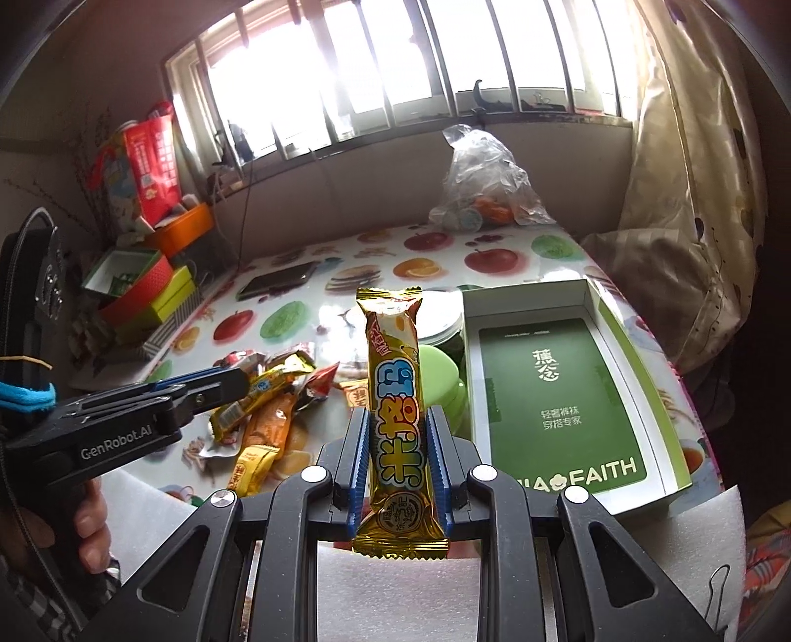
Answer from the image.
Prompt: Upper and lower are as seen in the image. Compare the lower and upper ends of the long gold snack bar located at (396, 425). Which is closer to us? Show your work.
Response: Ends: lower (403, 561); upper (389, 287)
Axis, upper to lower (right, down, forward): (0.05, 0.80, -0.60)
Result: Lower.

